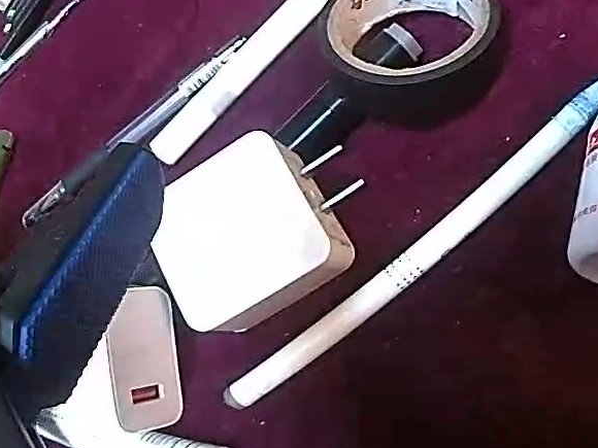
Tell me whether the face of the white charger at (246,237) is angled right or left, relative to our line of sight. left
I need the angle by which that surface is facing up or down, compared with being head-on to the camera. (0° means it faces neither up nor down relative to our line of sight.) 9 degrees up
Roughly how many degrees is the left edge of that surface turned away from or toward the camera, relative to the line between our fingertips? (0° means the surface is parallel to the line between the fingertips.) 13 degrees away
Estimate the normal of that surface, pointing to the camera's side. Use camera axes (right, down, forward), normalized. x=-0.38, y=-0.15, z=-0.91
